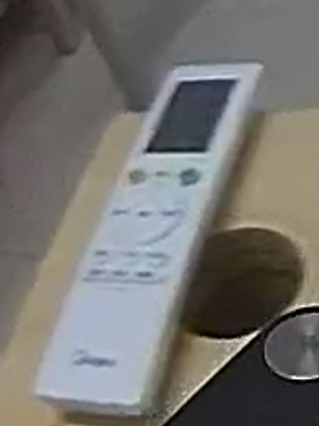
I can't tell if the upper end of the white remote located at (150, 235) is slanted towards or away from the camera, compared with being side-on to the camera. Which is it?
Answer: away from the camera
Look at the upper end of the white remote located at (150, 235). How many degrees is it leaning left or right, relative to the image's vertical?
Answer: right by 21 degrees
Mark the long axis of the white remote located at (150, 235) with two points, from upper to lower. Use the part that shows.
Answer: (230, 49) and (82, 423)
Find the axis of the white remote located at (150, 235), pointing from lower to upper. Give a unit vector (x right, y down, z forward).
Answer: (0.34, -0.71, 0.61)
